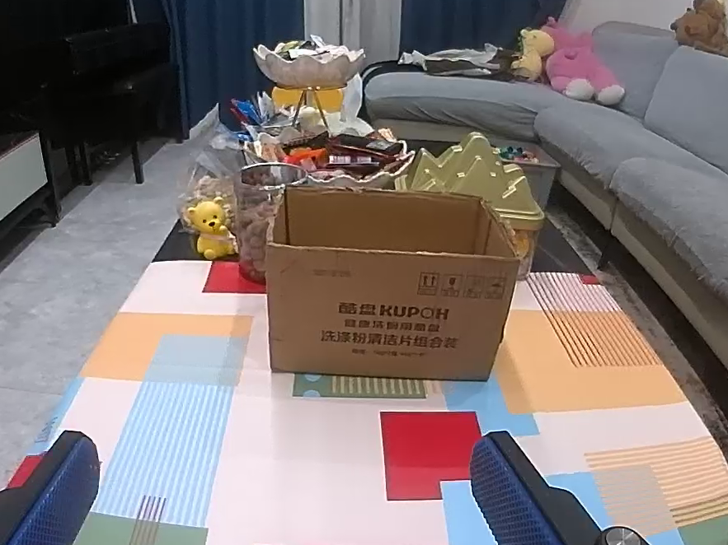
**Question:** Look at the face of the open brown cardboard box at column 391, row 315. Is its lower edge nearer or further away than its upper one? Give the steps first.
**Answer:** Normal (right, down, forward): (0.00, 0.53, -0.85)
Result: Further away.

